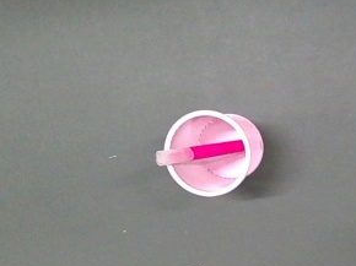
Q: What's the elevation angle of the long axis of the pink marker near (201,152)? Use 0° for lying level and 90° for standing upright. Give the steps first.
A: Ends: right (244,145); left (155,160)
Axis, left to right (right, down, forward): x=0.82, y=-0.13, z=0.55
Up: x=-0.34, y=0.05, z=-0.94
Result: 54 deg.
